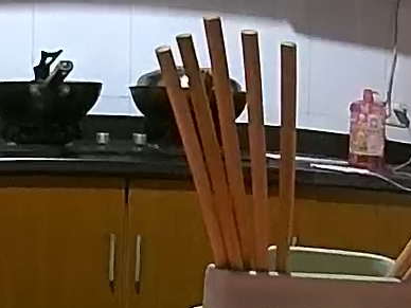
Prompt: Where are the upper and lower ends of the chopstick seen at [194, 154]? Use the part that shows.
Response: [161, 47] and [223, 264]

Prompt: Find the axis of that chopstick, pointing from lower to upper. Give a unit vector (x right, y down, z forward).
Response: x=-0.22, y=-0.88, z=-0.43

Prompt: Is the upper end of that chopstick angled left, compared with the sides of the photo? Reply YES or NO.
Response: YES

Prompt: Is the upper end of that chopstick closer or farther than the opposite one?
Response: closer

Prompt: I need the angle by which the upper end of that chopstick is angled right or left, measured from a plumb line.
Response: left by 18 deg

